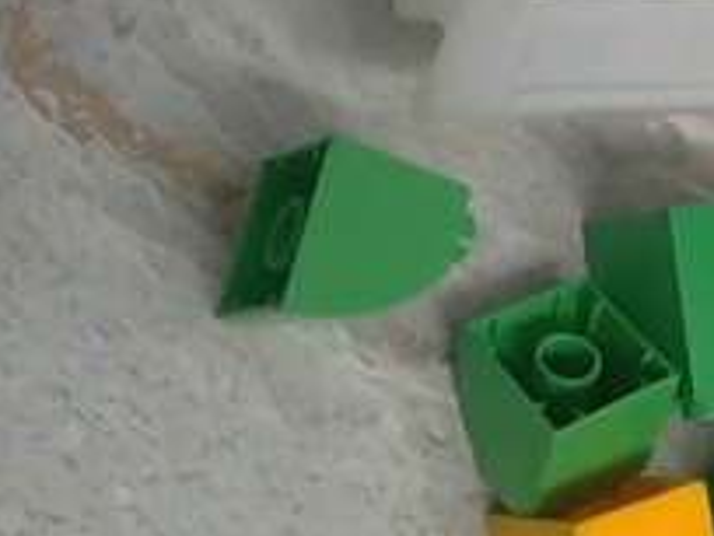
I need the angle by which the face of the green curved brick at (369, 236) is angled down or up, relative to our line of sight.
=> Up by 4 degrees.
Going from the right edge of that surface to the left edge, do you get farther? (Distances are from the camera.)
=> No.
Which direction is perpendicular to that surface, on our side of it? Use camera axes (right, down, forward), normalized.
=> [0.42, -0.04, -0.91]
